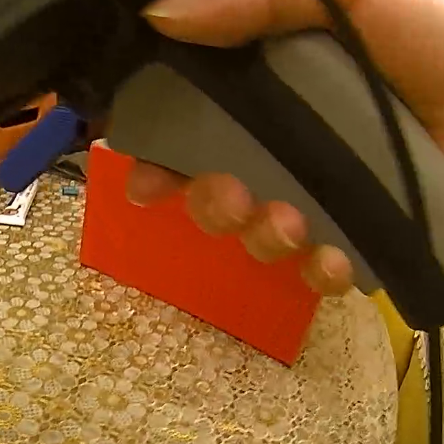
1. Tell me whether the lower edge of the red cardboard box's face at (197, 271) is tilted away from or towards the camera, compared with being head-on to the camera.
away
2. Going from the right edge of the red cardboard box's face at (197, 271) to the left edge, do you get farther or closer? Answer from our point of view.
farther
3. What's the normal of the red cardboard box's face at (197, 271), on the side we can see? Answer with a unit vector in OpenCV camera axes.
x=-0.32, y=0.22, z=-0.92
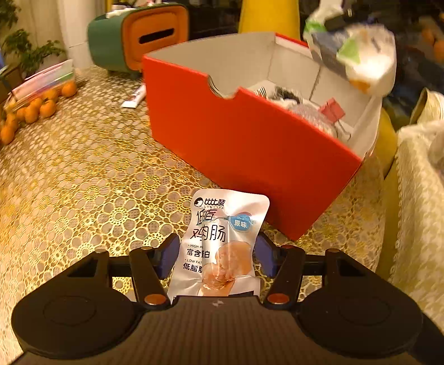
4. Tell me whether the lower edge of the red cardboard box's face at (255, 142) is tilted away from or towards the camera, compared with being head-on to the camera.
away
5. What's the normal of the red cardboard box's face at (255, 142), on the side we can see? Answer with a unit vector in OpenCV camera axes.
x=-0.65, y=0.55, z=-0.53
